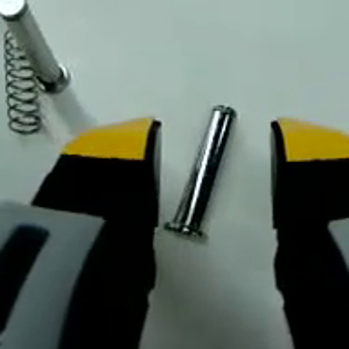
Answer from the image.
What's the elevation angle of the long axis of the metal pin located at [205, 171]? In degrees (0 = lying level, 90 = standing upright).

3 degrees.

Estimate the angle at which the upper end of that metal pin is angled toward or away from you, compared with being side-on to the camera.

18 degrees away from me.

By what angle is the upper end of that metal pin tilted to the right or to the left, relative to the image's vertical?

18 degrees to the right.

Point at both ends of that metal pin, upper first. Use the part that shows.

[225, 106] and [183, 234]

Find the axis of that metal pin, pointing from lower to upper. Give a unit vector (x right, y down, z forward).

x=0.33, y=-0.91, z=0.27

